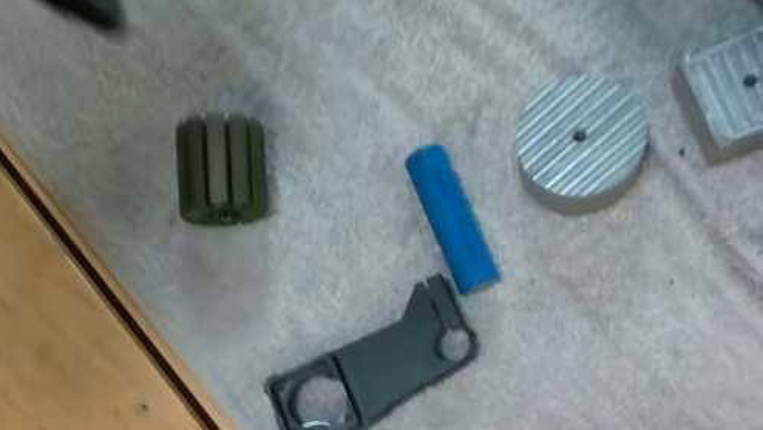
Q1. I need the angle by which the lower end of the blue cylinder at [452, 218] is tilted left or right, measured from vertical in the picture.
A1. right by 24°

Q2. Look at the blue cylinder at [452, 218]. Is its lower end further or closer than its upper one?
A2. closer

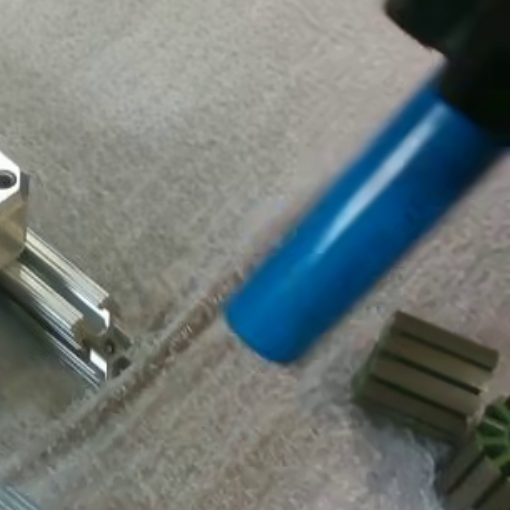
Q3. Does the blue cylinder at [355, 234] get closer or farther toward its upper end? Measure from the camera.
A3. closer

